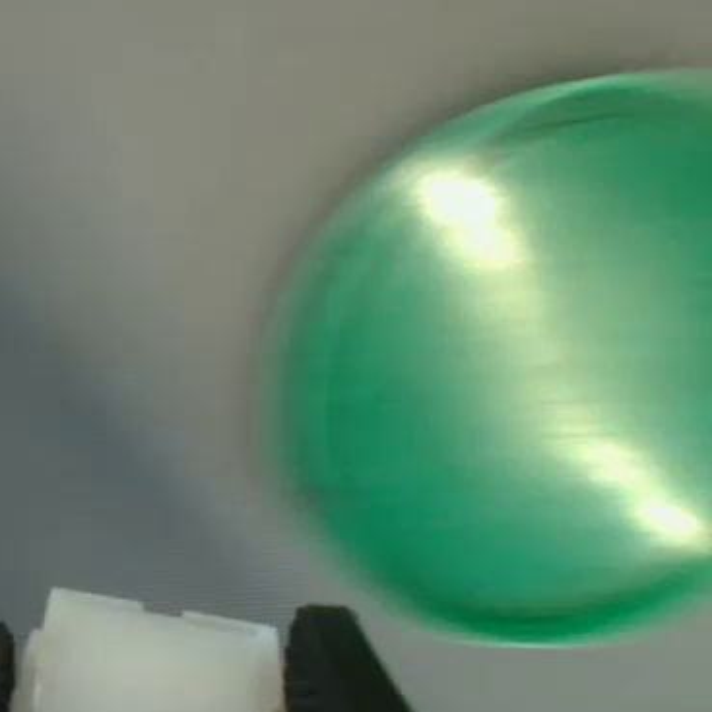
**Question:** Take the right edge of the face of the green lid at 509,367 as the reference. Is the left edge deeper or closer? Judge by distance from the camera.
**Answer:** closer

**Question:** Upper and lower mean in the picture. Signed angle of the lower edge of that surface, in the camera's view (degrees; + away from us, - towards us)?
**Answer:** 15

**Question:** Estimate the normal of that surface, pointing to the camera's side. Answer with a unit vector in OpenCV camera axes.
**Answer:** (0.21, 0.24, -0.95)

